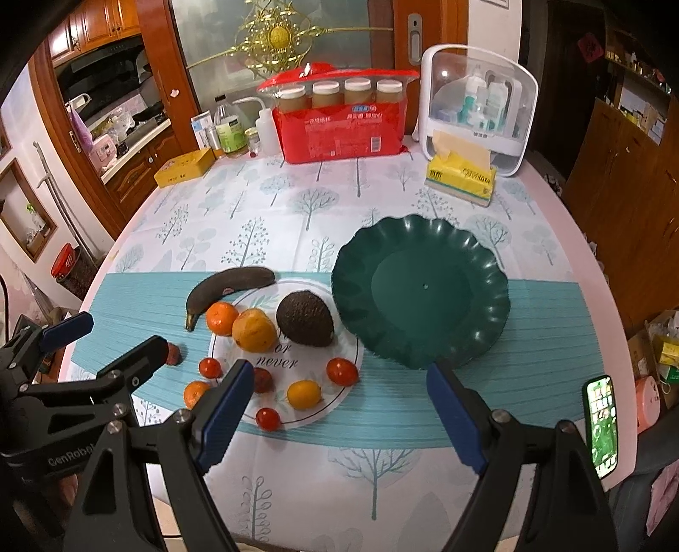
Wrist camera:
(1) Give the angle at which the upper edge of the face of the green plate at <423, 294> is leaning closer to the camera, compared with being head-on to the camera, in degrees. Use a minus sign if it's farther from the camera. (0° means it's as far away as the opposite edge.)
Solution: -33
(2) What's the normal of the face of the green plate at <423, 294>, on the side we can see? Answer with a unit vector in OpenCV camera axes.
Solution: x=-0.11, y=-0.60, z=-0.79
